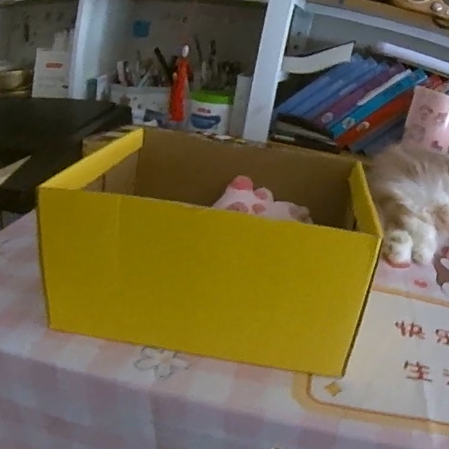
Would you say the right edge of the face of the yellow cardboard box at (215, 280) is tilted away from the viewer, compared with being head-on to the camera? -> No.
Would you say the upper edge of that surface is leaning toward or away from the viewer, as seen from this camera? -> Toward.
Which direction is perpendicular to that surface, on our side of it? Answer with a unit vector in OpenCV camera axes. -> [-0.17, 0.37, -0.91]
